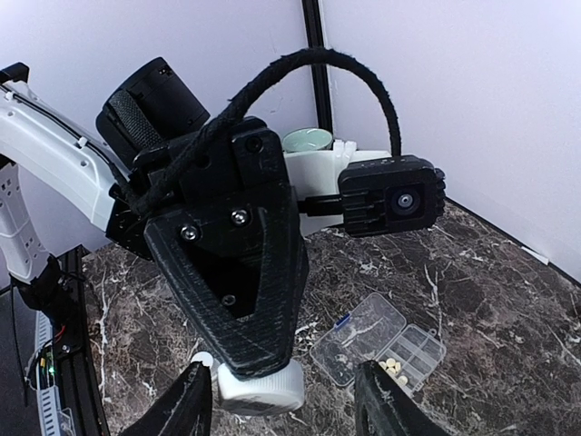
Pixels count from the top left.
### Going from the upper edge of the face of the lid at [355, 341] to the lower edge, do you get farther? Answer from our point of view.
No

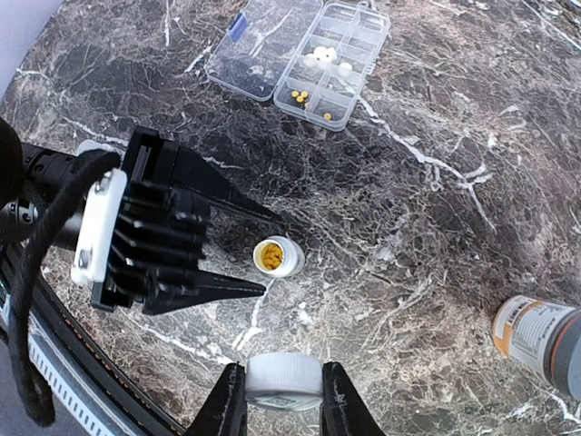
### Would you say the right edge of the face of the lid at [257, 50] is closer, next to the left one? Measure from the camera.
Yes

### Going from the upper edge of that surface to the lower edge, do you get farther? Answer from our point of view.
No

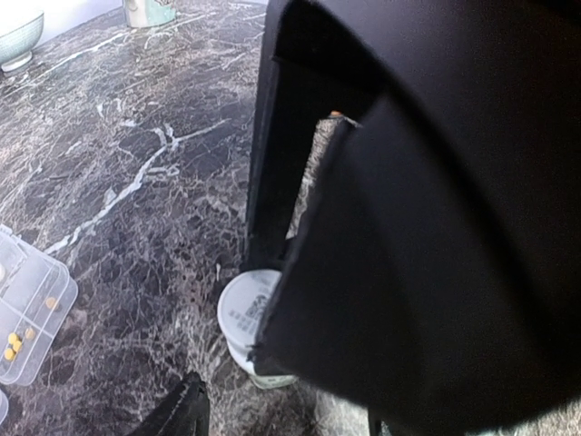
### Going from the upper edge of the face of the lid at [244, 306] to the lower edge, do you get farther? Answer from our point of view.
No

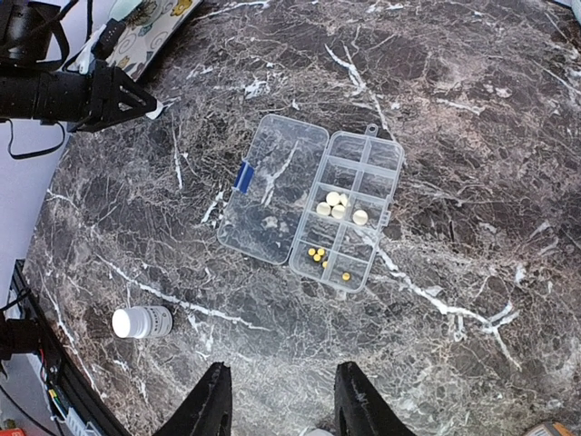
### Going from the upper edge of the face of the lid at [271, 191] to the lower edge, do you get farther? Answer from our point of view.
No

